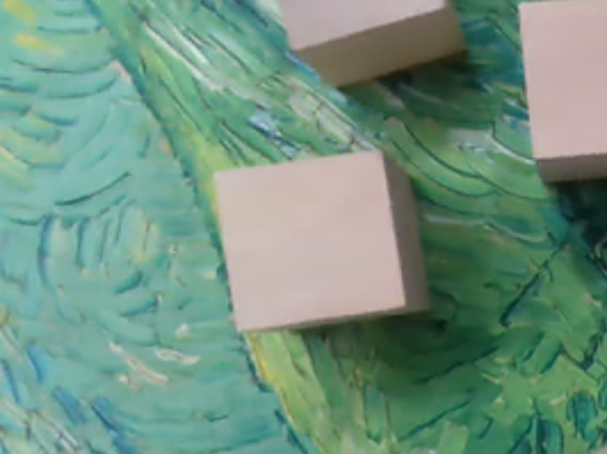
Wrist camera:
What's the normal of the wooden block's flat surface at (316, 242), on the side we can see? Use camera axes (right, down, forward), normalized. [-0.29, -0.11, -0.95]
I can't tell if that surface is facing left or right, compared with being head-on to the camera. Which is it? Left.
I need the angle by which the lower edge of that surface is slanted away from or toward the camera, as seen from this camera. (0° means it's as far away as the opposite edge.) 5° toward.
